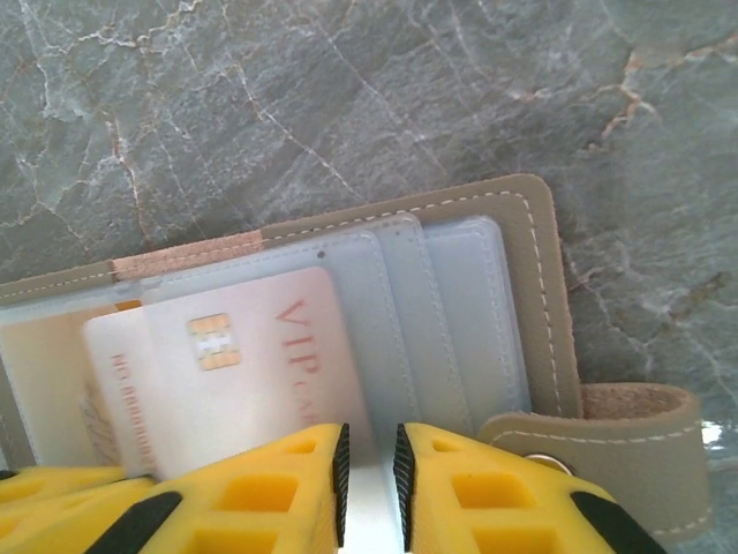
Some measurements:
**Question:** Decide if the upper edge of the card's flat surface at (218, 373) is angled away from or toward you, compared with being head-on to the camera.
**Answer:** toward me

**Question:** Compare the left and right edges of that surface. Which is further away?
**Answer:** the left edge

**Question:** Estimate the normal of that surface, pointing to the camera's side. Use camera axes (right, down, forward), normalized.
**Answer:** x=-0.16, y=0.14, z=-0.98

